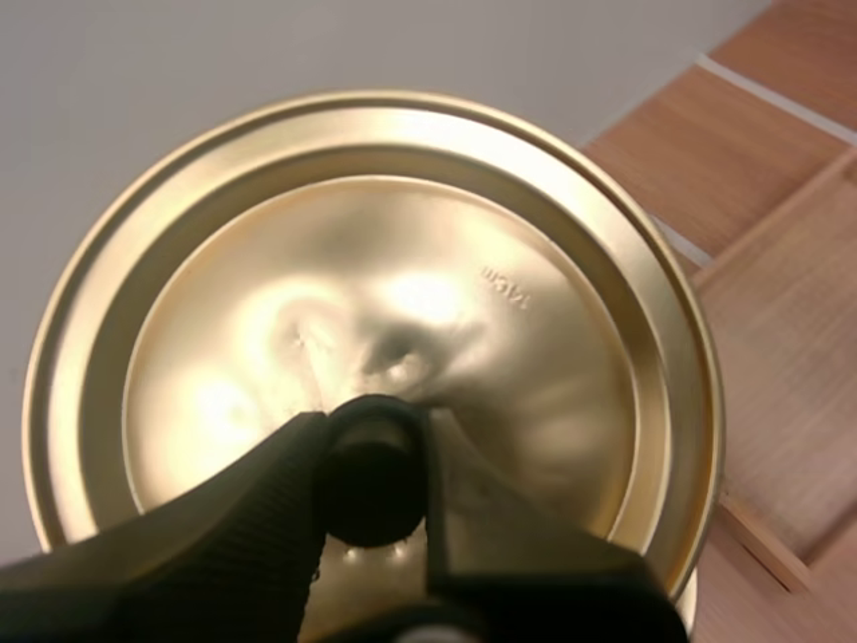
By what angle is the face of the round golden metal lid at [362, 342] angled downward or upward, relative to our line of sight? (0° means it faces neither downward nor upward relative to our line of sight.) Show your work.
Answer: Normal (right, down, forward): (-0.01, 0.02, -1.00)
Result: Down by 3°.
